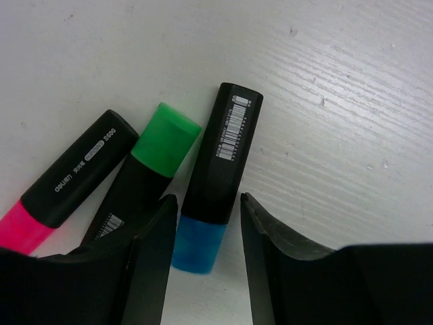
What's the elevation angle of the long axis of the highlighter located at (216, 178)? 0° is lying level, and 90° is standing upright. 3°
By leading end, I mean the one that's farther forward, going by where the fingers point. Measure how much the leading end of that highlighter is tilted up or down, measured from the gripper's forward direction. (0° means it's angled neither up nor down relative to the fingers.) 45° up
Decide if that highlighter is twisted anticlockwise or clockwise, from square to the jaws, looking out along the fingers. Clockwise
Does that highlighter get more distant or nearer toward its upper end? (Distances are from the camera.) Nearer
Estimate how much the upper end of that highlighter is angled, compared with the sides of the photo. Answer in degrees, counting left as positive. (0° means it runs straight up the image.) -18
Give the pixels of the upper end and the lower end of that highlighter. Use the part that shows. (245, 88) and (187, 271)
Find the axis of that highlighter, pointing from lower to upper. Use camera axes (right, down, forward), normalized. [0.30, -0.95, -0.09]
